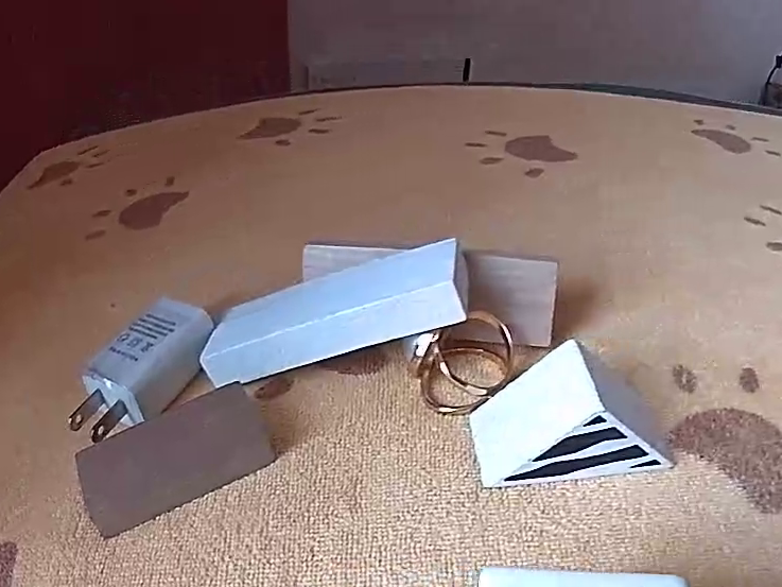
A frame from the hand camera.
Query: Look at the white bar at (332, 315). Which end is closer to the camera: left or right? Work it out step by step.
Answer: Ends: left (200, 360); right (467, 277)
Axis, right to left (right, down, forward): x=-0.93, y=0.26, z=0.27
Result: Right
